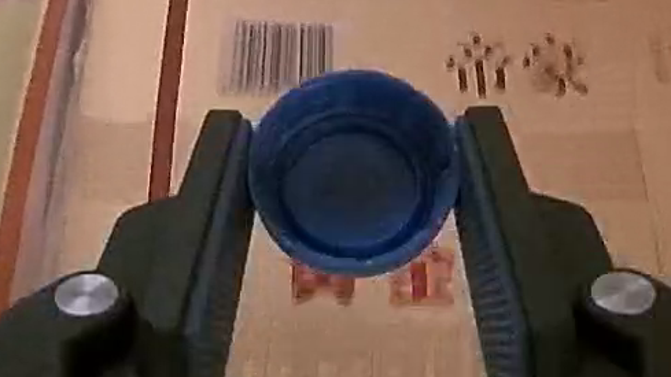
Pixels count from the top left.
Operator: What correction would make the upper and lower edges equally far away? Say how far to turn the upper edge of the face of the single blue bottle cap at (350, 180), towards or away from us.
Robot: turn it 4° away from us
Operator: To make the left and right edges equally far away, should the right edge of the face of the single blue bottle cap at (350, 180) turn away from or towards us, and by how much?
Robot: turn it 2° away from us
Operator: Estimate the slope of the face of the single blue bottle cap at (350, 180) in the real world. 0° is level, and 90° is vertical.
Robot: 30°
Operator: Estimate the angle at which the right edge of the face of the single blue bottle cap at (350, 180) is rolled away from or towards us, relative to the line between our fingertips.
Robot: 2° towards
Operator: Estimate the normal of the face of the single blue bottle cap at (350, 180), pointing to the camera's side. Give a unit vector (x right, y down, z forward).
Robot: (-0.04, 0.09, -1.00)
